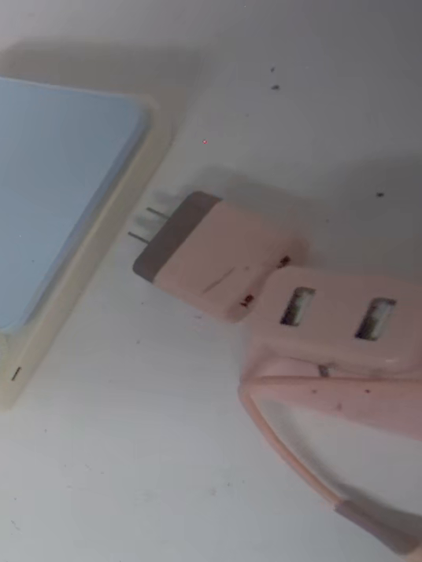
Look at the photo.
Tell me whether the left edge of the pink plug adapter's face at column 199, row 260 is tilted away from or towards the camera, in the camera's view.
away
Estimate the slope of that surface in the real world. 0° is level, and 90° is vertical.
4 degrees
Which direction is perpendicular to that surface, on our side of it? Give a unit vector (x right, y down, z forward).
[-0.22, -0.20, -0.96]
